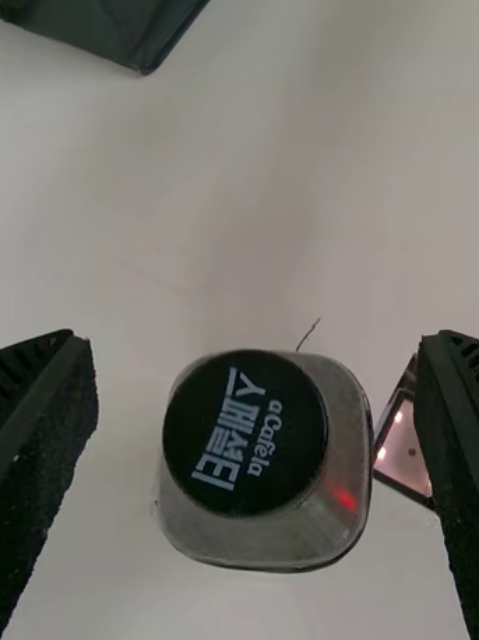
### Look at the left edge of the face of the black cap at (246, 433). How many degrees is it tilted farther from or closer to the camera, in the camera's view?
farther from the camera by 6°

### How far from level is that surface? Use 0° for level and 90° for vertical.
1°

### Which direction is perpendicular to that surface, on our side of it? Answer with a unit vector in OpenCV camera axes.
[-0.12, -0.32, -0.94]

